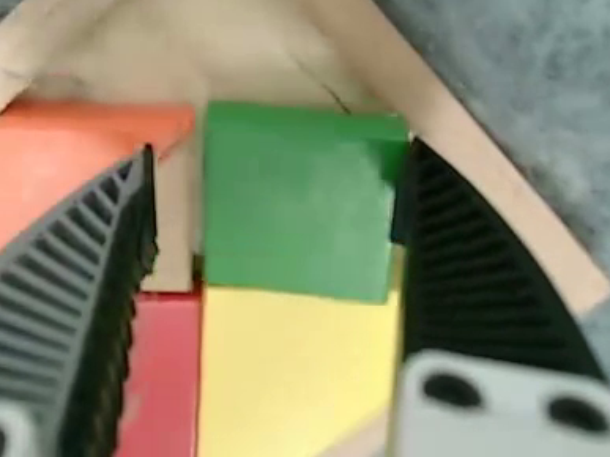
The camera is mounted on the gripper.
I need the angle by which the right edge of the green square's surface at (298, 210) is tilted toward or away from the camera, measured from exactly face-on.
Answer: Away by 6°.
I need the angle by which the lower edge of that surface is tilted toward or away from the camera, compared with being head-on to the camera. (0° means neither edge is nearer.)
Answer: Away by 31°.
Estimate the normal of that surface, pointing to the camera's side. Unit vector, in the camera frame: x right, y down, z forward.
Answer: (0.09, 0.53, -0.84)
